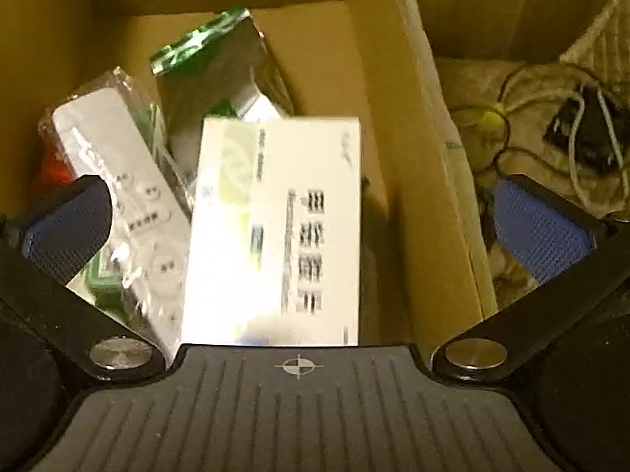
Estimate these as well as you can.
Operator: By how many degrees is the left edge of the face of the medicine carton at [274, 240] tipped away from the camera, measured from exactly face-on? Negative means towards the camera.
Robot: 8
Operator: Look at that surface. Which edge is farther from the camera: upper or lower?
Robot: the upper edge
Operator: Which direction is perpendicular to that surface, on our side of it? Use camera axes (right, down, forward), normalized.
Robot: (-0.07, -0.28, -0.96)
